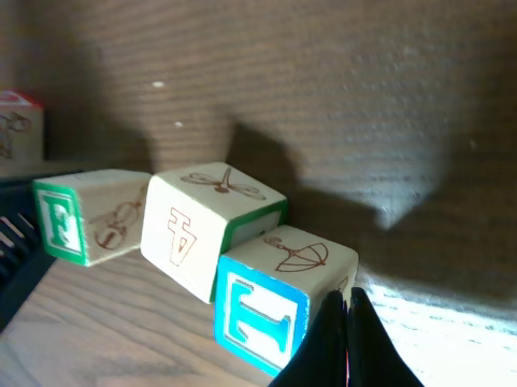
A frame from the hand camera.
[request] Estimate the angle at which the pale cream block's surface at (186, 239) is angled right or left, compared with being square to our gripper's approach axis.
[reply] 26 deg left.
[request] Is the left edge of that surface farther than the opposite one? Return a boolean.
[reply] True
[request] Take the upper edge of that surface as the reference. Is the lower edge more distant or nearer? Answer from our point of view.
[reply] More distant.
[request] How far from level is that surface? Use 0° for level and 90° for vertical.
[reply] 4 deg.
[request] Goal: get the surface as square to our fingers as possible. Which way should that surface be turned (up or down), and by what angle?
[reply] Turn it 16 deg down.
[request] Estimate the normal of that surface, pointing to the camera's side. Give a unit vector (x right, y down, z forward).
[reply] x=-0.63, y=0.14, z=-0.77
